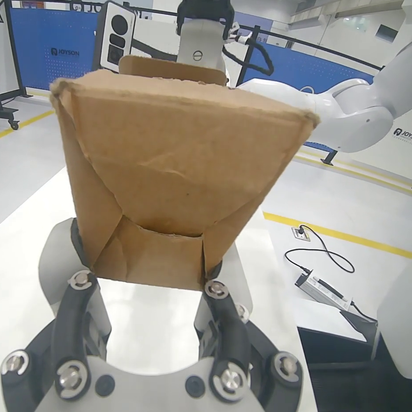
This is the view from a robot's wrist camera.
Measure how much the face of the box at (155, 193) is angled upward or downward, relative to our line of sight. 34° down
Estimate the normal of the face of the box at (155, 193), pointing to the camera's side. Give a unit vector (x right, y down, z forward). [0.09, 0.61, -0.79]
